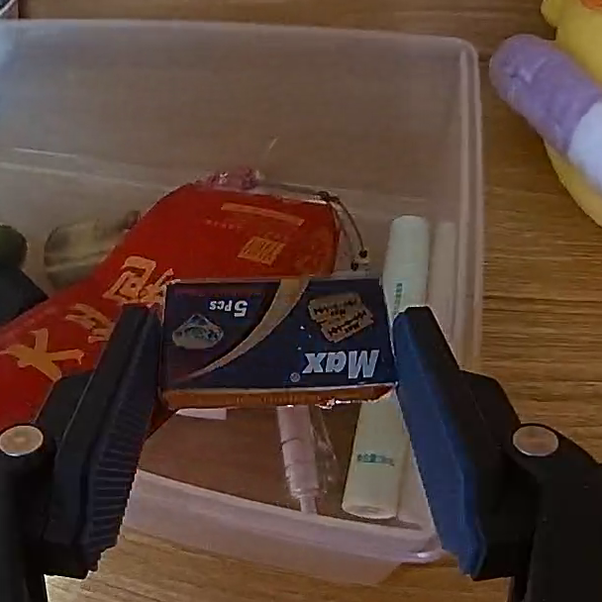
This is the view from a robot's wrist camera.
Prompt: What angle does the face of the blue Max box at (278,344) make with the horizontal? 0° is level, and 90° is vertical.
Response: 8°

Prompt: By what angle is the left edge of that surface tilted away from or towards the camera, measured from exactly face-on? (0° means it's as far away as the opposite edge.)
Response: 4° towards the camera

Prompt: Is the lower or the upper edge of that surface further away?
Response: the upper edge

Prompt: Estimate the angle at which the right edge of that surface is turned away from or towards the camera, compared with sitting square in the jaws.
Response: 3° away from the camera

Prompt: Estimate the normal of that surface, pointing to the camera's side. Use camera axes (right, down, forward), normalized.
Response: [0.09, -0.59, -0.80]

